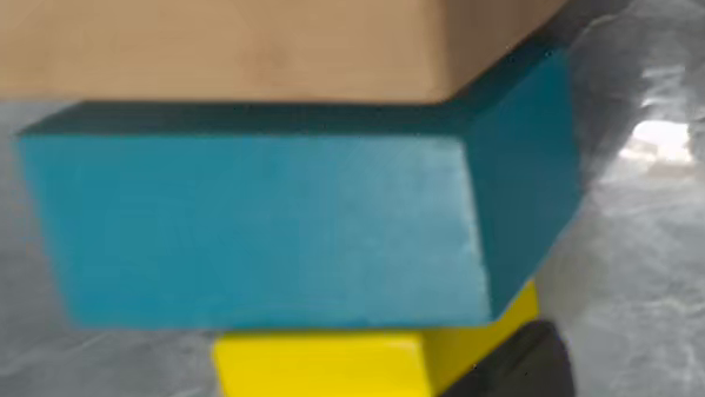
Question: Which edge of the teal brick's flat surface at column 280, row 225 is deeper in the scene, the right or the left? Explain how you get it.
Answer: Normal (right, down, forward): [-0.54, 0.50, -0.68]
Result: the left edge

